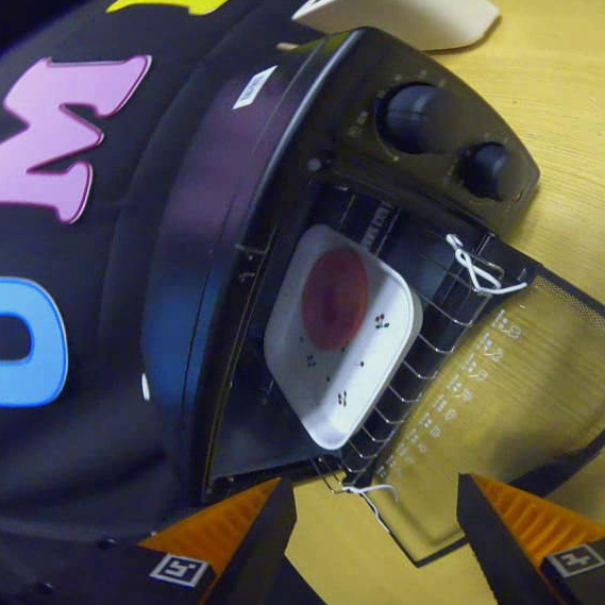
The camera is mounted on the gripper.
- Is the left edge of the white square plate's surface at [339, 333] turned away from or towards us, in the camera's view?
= Away from us
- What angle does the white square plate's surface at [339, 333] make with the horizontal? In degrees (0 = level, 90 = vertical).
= 3 degrees
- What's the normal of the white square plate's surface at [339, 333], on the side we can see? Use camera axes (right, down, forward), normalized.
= [-0.82, -0.12, -0.55]
